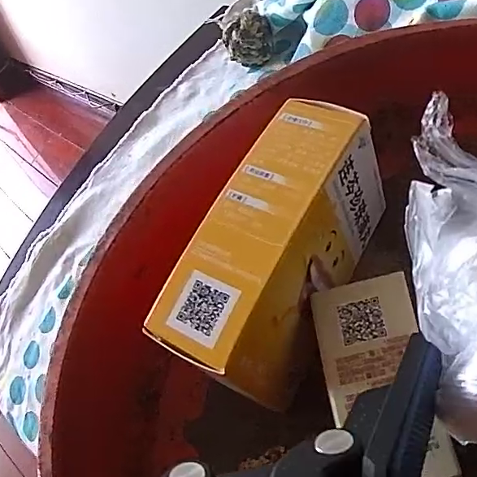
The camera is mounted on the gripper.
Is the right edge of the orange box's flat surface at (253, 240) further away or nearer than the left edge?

Nearer.

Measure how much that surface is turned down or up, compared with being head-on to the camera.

Up by 31°.

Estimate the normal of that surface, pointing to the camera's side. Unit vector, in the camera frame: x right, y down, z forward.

(-0.38, -0.49, -0.79)

